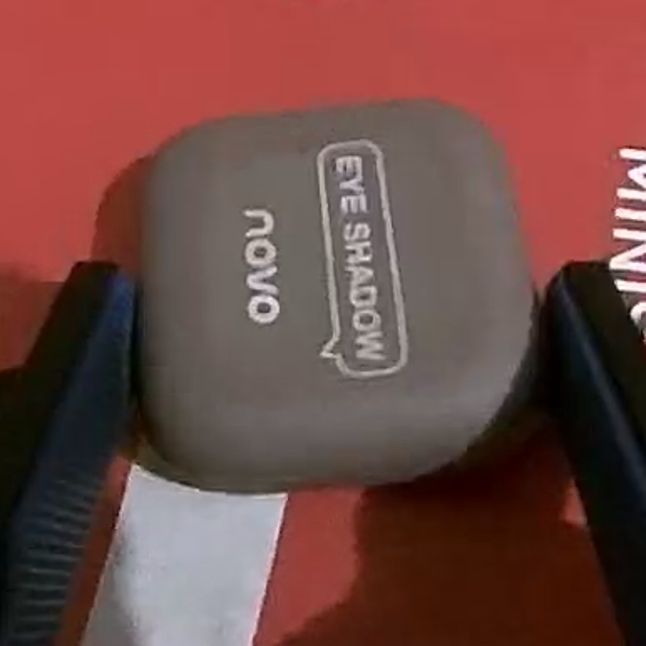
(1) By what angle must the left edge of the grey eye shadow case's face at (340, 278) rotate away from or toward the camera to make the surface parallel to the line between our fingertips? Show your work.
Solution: Normal (right, down, forward): x=-0.07, y=-0.37, z=-0.93
Line between the fingertips: x=1.00, y=0.00, z=-0.01
Result: turn it toward the camera by 4 deg
